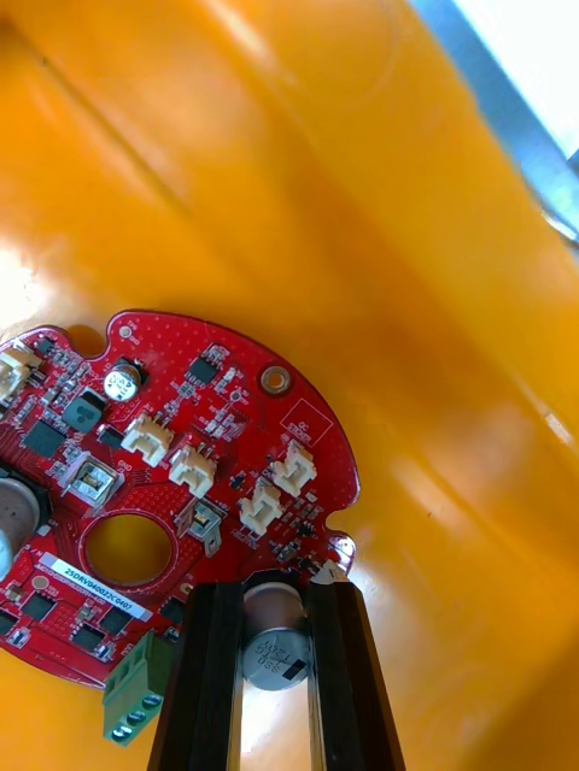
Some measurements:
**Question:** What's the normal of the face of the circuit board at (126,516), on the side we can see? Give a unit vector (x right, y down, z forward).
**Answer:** (0.17, 0.22, -0.96)

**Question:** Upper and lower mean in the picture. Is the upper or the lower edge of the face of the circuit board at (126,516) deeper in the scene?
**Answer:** the lower edge

